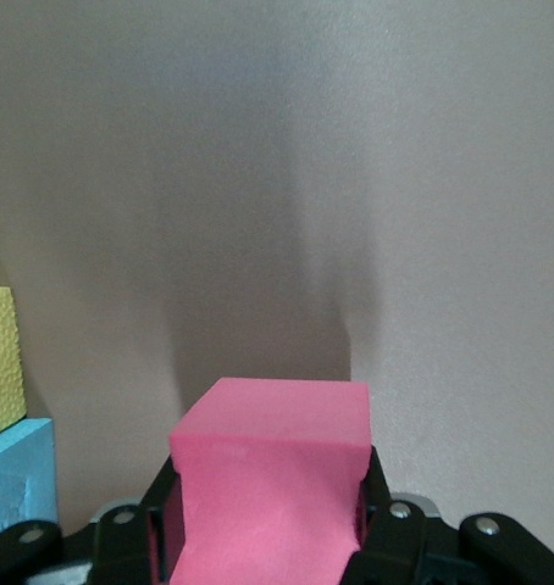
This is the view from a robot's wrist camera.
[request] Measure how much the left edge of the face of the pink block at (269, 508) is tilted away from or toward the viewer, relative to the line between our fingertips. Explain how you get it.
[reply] Normal (right, down, forward): (-0.14, 0.15, -0.98)
Line between the fingertips: (1.00, -0.01, -0.05)
Result: 5° away.
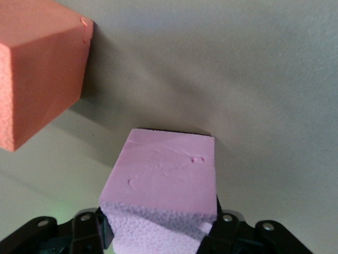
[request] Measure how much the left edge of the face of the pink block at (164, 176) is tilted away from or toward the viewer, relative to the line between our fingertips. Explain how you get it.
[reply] Normal (right, down, forward): (0.02, -0.80, -0.60)
Line between the fingertips: (1.00, -0.02, -0.05)
Result: 3° toward.
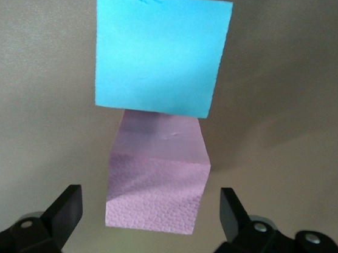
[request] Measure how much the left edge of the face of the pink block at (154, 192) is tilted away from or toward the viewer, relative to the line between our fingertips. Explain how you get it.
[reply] Normal (right, down, forward): (0.02, 0.43, -0.90)
Line between the fingertips: (1.00, -0.02, 0.01)
Result: 0°.
